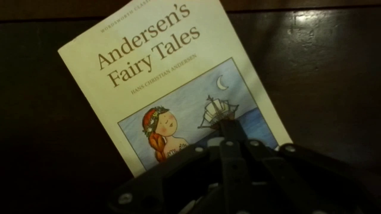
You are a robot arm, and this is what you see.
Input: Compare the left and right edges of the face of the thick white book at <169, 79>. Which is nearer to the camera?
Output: the right edge
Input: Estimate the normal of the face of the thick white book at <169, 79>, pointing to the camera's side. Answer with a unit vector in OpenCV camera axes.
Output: (-0.07, 0.10, -0.99)
